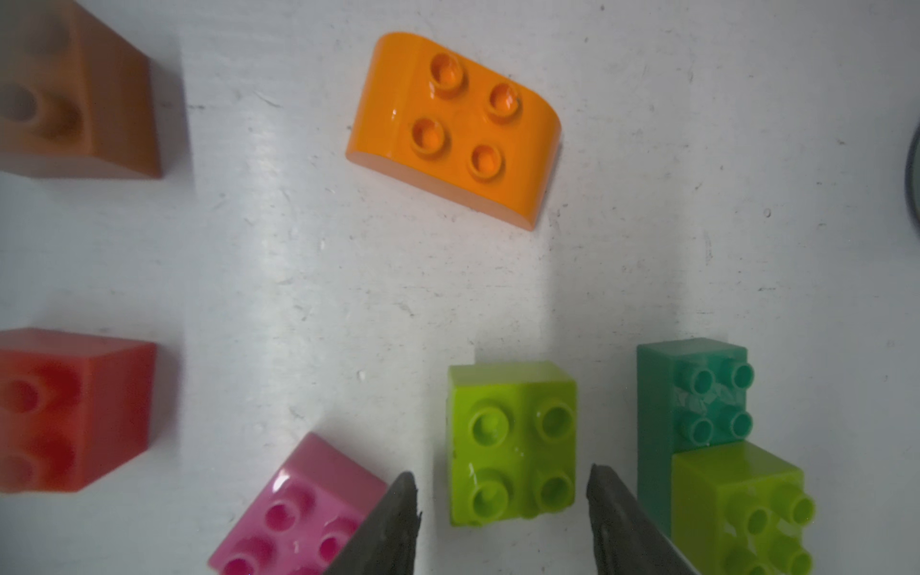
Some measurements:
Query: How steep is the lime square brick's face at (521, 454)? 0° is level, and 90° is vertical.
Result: 3 deg.
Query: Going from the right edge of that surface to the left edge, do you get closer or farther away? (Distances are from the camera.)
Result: Closer.
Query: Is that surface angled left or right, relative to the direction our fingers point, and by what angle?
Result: Right by 11 deg.
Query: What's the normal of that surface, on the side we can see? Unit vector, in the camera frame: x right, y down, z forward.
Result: x=0.14, y=0.00, z=-0.99
